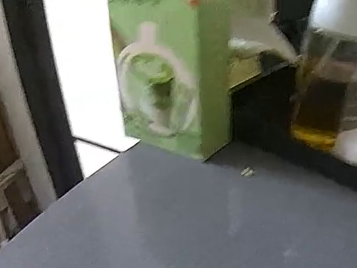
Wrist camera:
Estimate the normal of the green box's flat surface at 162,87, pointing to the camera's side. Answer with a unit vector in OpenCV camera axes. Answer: [-0.63, 0.44, -0.63]
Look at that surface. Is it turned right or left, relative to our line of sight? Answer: Left
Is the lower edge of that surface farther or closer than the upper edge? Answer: Farther
